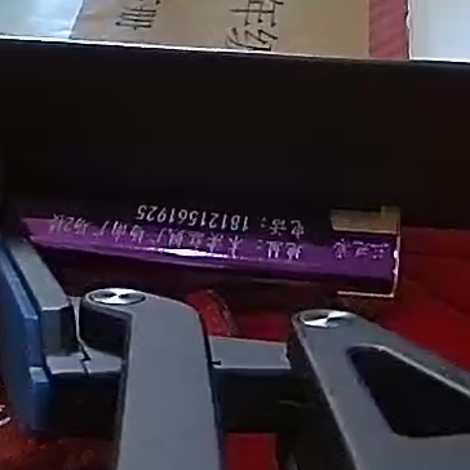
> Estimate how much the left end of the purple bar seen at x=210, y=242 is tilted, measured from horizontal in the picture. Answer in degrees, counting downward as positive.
-6
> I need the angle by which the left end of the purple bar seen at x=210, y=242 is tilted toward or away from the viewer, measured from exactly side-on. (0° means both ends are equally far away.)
8° away.
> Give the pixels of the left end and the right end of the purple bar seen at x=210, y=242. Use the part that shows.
x=19, y=219 and x=399, y=260
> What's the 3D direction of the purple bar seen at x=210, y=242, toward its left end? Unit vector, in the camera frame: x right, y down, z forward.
(-0.99, -0.12, 0.11)
